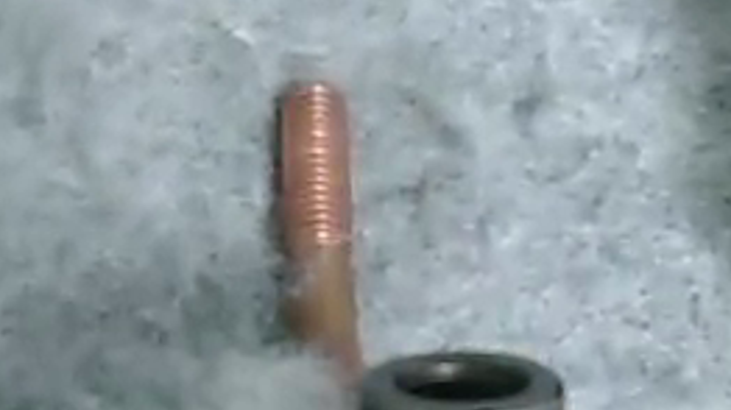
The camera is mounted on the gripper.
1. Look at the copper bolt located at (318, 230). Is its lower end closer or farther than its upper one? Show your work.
Ends: lower (328, 377); upper (308, 81)
Axis, upper to lower (right, down, forward): (0.07, 0.91, -0.41)
Result: closer
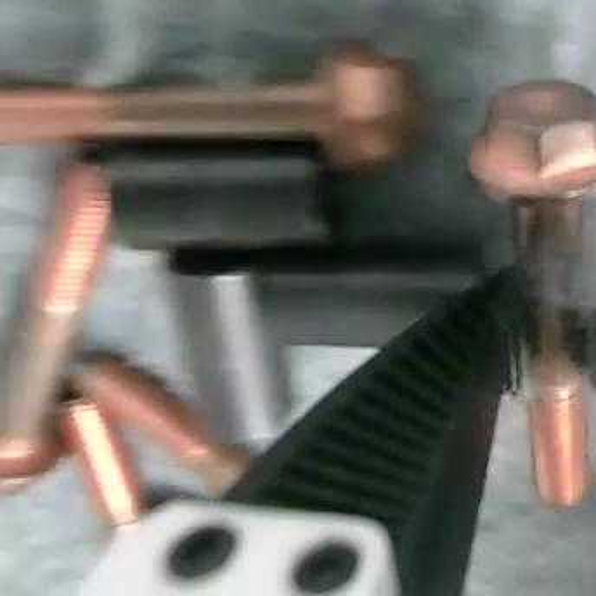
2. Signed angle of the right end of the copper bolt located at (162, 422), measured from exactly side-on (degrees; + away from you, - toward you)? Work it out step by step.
Ends: right (237, 479); left (84, 361)
Axis, left to right (right, down, forward): (0.74, 0.66, 0.09)
Result: 4
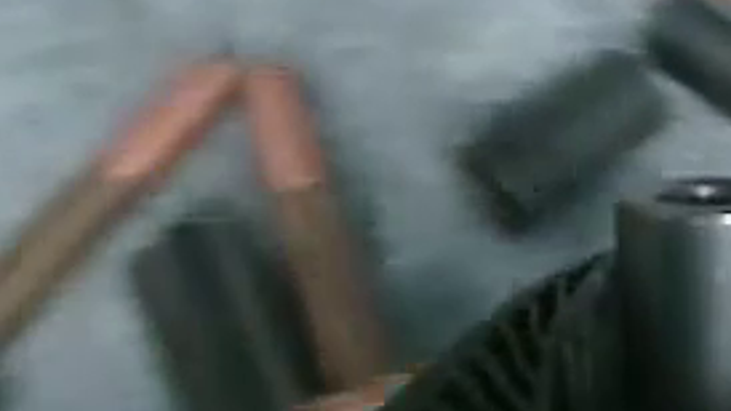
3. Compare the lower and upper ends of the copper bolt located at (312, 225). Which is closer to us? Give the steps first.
Ends: upper (262, 63); lower (362, 386)
Axis, lower to upper (right, down, forward): (-0.28, -0.82, 0.51)
Result: lower
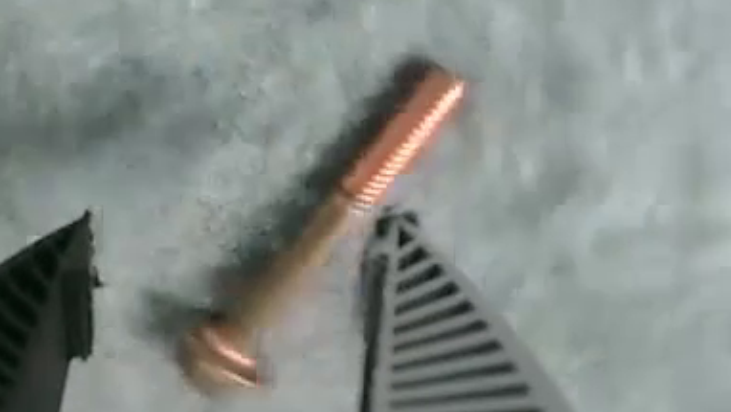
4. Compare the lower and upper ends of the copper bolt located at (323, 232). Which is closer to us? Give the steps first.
Ends: upper (455, 75); lower (195, 385)
Axis, lower to upper (right, down, forward): (0.61, -0.75, -0.25)
Result: upper
